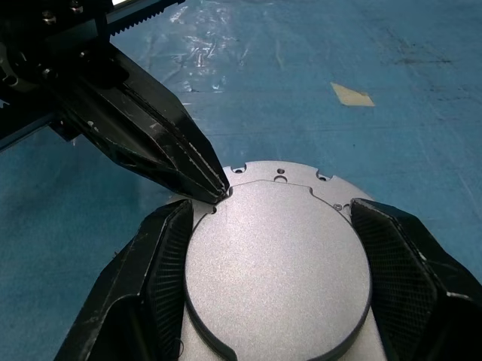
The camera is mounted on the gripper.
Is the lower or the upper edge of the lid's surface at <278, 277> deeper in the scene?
Upper.

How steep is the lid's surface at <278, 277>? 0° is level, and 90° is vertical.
6°.

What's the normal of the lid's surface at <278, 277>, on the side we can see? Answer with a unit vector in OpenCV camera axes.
x=0.01, y=-0.68, z=-0.74

